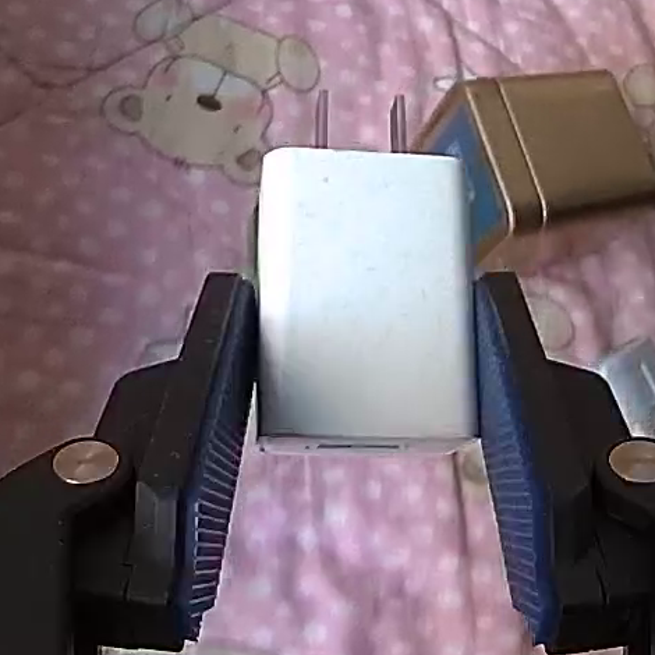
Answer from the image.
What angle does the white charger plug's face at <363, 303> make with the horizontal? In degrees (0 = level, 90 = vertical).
12 degrees
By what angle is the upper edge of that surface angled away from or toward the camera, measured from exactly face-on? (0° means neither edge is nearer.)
away by 14 degrees
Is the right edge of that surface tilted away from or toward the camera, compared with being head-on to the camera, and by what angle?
away by 5 degrees
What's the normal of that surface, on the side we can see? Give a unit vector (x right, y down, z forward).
(0.05, -0.21, -0.98)
